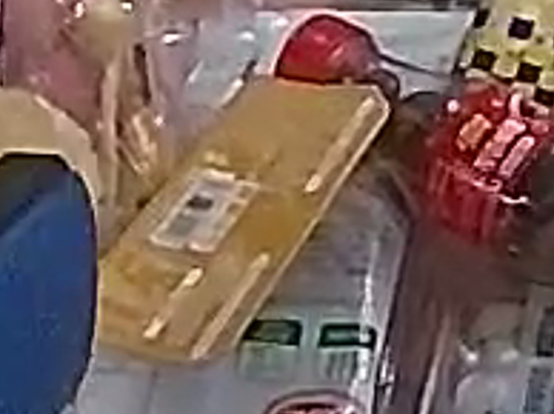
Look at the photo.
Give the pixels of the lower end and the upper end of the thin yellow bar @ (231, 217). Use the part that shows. (110, 363) and (351, 70)
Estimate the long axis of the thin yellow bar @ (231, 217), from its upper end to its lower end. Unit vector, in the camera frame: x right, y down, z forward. [-0.58, 0.72, -0.36]
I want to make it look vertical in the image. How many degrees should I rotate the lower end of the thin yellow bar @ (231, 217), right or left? turn it 39 degrees right
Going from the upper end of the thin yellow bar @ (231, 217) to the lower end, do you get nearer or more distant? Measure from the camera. nearer
